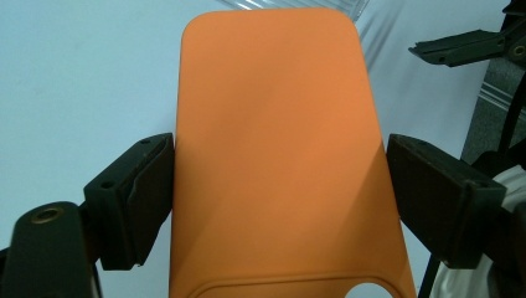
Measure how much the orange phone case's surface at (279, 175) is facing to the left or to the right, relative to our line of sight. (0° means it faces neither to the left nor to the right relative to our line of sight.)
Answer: To the right by 5 degrees.
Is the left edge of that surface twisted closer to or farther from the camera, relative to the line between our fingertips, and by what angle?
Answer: Closer to the camera by 1 degree.
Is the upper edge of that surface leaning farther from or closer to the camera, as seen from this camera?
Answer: Farther from the camera.
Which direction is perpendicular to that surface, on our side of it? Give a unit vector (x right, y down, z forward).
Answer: x=0.02, y=-0.33, z=-0.94
